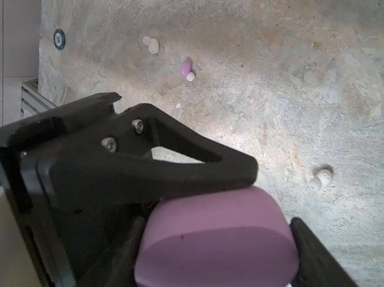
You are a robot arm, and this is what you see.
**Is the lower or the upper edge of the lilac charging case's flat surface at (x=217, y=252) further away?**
Lower

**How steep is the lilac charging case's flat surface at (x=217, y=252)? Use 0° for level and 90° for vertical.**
31 degrees

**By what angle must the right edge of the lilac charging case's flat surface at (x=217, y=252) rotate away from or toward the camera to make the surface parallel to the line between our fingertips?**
0 degrees

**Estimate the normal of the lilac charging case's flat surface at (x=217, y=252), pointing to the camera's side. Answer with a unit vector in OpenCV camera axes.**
(-0.07, 0.42, -0.90)

